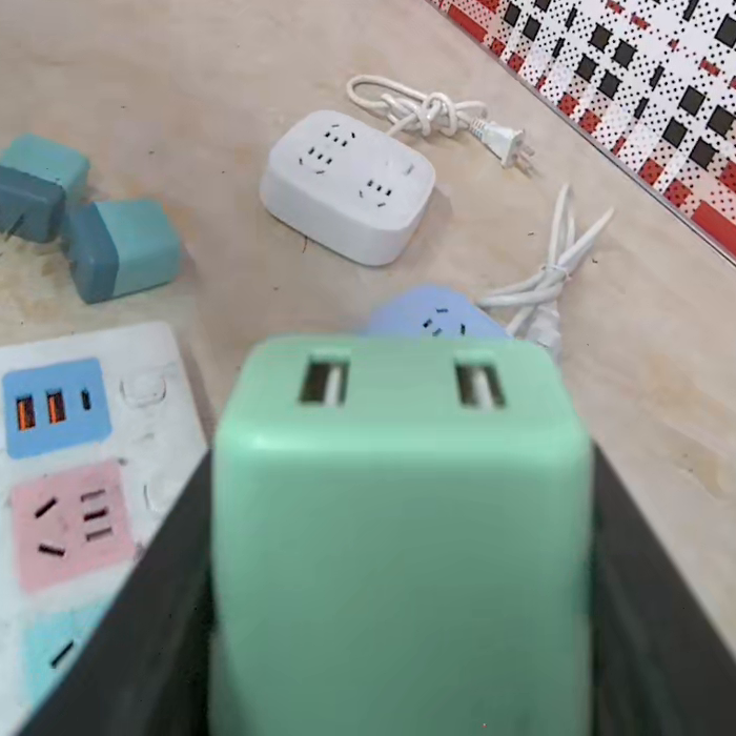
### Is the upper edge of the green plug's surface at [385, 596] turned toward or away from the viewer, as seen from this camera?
Toward

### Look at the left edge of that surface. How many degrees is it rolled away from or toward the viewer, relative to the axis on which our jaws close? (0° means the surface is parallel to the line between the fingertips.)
1° away

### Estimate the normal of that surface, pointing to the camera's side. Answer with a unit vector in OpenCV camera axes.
[-0.02, 0.38, -0.92]

